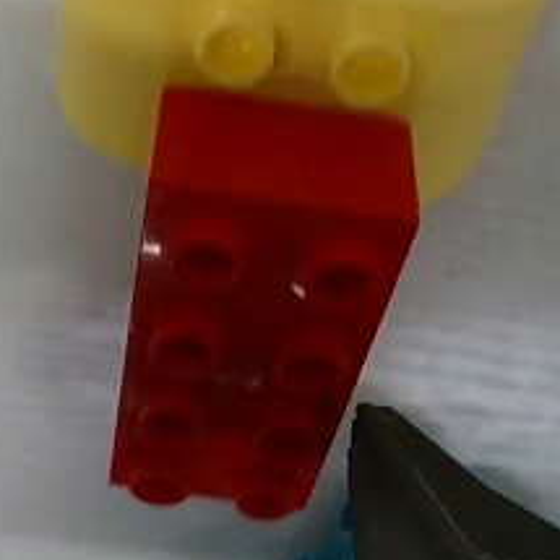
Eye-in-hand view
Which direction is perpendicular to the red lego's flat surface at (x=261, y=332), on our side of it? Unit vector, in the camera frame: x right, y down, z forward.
x=-0.02, y=0.65, z=-0.76
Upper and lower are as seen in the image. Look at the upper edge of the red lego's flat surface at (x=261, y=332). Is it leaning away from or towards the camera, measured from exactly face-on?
Towards
